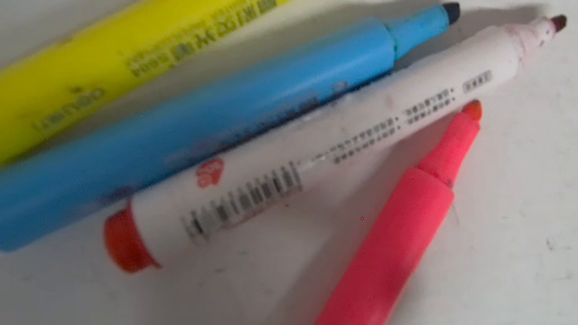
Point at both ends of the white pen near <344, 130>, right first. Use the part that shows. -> <565, 19> and <106, 249>
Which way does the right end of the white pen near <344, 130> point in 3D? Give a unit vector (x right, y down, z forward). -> [0.90, -0.42, 0.09]
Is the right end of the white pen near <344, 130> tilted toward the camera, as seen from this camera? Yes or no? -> no
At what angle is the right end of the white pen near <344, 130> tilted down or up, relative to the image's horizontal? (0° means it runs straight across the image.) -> 27° up
